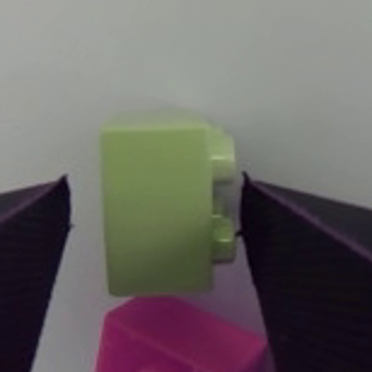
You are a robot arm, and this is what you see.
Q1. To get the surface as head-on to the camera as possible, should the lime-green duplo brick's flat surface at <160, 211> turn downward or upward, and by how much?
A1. Turn it 17 degrees up.

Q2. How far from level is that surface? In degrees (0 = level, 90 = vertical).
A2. 32 degrees.

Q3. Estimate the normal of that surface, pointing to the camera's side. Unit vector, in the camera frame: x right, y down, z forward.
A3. (0.03, 0.26, -0.97)

